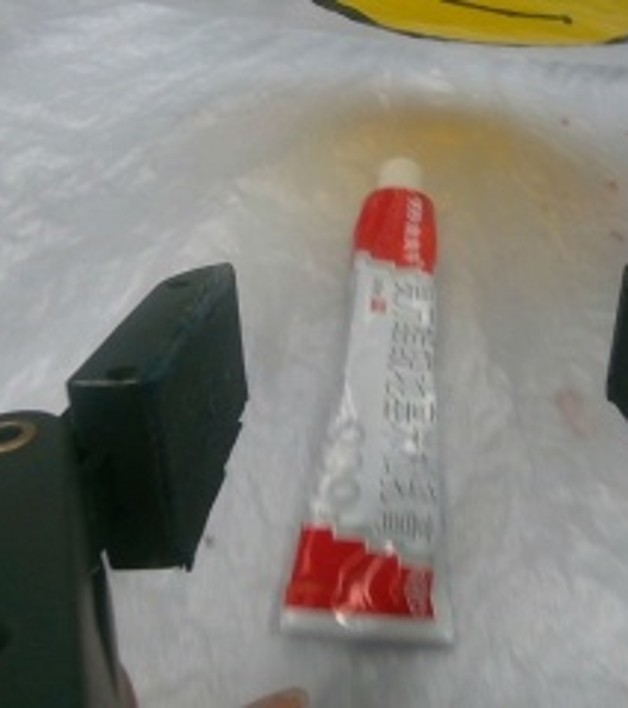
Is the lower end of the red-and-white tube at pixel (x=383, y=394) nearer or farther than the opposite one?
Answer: Nearer
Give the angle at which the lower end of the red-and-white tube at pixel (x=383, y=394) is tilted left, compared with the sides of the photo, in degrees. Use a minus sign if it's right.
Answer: 4
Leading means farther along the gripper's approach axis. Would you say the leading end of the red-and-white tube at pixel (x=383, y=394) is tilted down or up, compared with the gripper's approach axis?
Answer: Up
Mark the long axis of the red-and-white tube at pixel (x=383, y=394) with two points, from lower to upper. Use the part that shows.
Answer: (x=367, y=638) and (x=399, y=160)
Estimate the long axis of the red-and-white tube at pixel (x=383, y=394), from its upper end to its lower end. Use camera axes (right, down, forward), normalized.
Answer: [-0.12, 0.85, -0.52]
